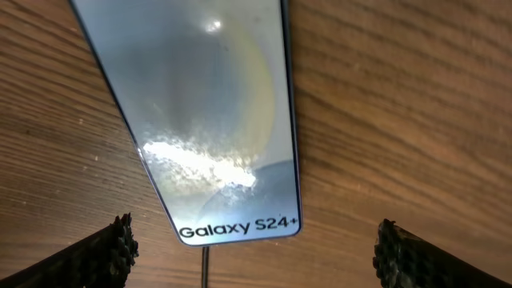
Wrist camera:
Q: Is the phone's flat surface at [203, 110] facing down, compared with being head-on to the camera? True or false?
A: true
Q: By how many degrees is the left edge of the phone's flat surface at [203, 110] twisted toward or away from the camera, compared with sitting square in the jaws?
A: toward the camera by 2°
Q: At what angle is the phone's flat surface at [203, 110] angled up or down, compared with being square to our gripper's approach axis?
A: down by 7°
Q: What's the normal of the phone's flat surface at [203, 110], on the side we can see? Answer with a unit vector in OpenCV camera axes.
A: x=0.03, y=0.54, z=-0.84
